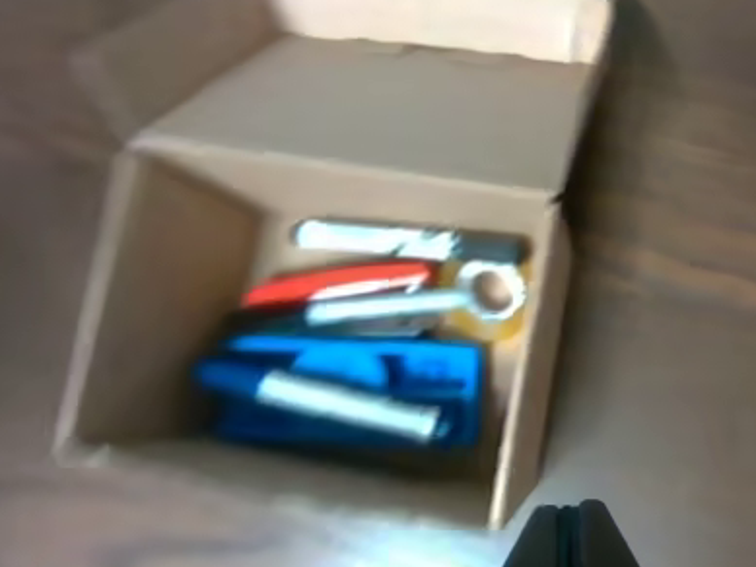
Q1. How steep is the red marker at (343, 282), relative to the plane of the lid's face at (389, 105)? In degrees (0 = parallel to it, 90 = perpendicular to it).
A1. 9 degrees

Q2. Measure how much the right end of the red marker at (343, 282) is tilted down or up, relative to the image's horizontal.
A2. Up by 7 degrees

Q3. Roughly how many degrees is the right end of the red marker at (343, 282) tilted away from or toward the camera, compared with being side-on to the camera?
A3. Toward by 23 degrees

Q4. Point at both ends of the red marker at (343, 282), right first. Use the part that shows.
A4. (437, 271) and (240, 294)

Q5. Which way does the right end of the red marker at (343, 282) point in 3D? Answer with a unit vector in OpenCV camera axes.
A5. x=0.94, y=-0.12, z=-0.33

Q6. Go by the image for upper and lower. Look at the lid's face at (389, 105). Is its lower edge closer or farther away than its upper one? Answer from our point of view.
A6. Closer

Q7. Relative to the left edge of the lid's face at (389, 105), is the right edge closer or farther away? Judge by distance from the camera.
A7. Closer

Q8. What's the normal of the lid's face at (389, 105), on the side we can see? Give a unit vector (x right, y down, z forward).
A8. x=-0.16, y=-0.75, z=-0.64

